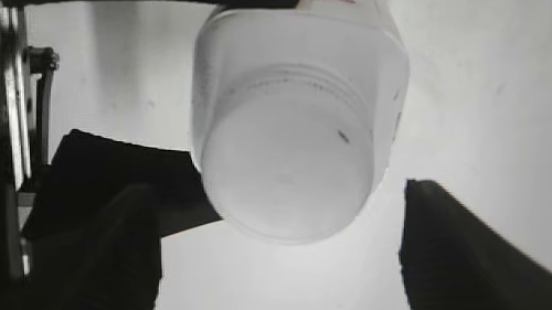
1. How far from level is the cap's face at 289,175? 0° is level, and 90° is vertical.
1°
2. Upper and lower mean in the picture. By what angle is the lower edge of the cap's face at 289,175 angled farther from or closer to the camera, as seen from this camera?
32° farther
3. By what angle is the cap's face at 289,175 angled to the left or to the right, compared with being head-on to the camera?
5° left
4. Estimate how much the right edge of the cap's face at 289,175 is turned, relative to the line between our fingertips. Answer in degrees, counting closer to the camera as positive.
6
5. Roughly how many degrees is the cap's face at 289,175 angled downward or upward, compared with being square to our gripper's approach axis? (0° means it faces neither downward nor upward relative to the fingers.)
1° down
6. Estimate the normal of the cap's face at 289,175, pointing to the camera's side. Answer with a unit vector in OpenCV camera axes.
[-0.10, 0.50, -0.86]
